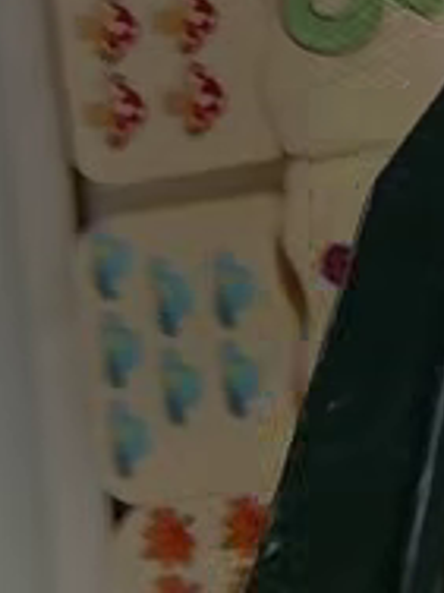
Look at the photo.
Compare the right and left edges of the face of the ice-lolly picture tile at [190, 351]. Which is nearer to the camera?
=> Right
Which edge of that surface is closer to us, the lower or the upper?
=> Upper
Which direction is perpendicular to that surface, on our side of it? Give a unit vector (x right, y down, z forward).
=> [-0.39, 0.25, -0.88]
